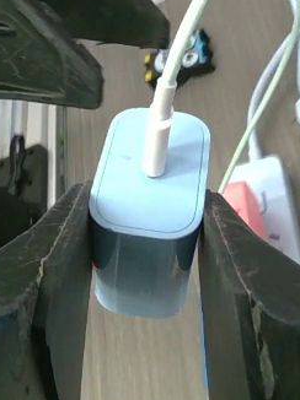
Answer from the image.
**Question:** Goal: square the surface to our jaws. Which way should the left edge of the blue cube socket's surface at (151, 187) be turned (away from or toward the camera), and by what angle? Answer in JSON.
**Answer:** {"turn": "toward", "degrees": 1}

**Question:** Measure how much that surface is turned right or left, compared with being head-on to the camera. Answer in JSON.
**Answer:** {"direction": "left", "degrees": 1}

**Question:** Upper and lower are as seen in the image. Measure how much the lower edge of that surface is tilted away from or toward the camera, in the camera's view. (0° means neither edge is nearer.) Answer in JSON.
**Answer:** {"direction": "toward", "degrees": 30}

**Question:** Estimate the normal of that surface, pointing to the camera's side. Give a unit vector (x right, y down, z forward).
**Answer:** x=-0.02, y=-0.48, z=-0.88

